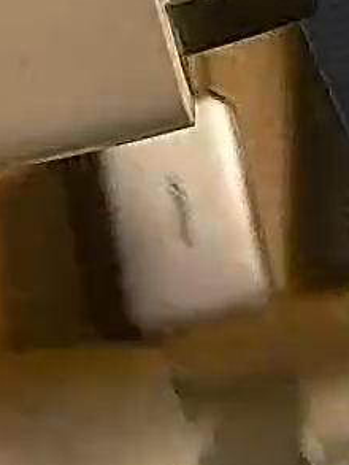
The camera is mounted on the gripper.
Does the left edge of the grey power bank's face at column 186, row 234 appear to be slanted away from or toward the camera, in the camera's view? toward
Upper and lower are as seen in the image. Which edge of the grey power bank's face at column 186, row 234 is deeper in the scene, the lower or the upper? upper
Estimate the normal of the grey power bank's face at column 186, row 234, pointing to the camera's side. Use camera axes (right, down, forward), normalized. (0.22, -0.15, -0.96)
